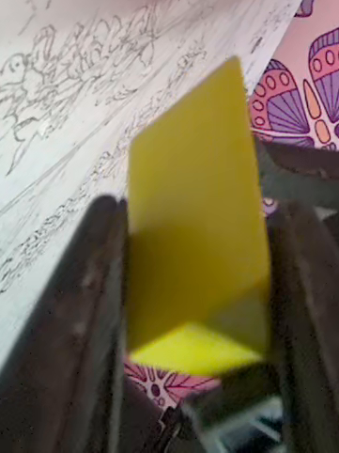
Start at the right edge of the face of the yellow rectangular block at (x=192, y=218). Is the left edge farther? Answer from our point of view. yes
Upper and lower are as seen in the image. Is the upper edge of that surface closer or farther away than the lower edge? farther away
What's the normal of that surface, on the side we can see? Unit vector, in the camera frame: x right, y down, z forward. [-0.61, -0.26, -0.75]
